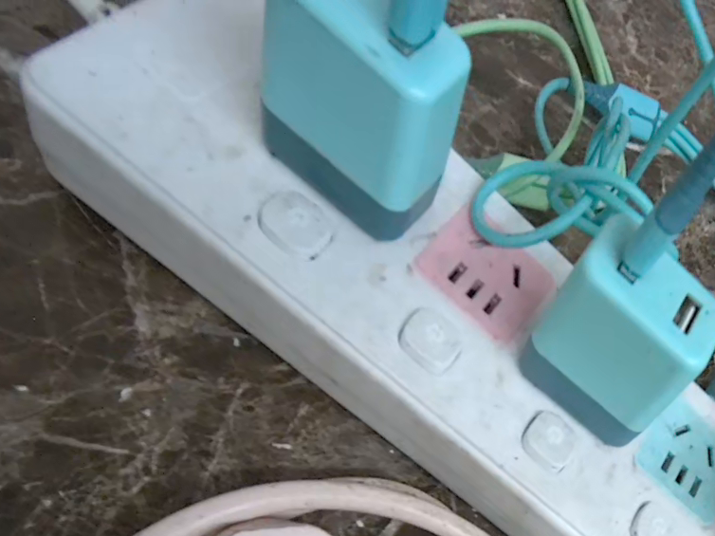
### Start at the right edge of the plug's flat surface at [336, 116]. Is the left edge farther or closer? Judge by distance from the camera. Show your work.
Normal (right, down, forward): (-0.59, 0.57, -0.58)
Result: farther

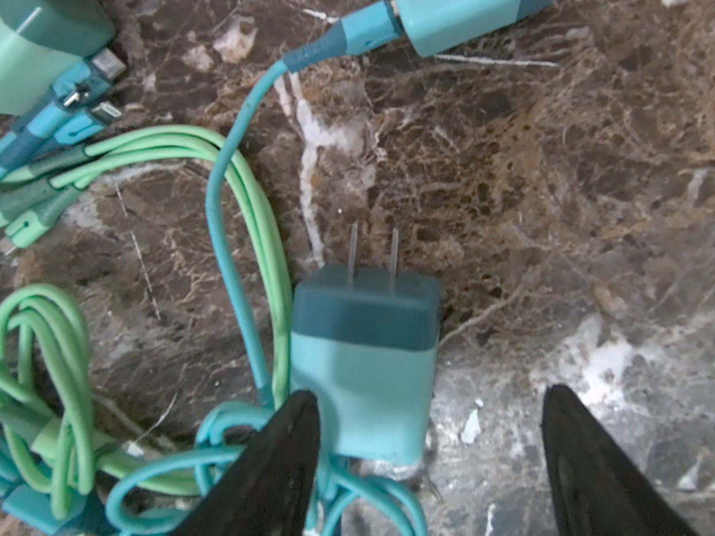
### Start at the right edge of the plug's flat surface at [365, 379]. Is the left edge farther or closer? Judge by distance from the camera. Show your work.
Normal (right, down, forward): (-0.28, 0.25, -0.93)
Result: farther

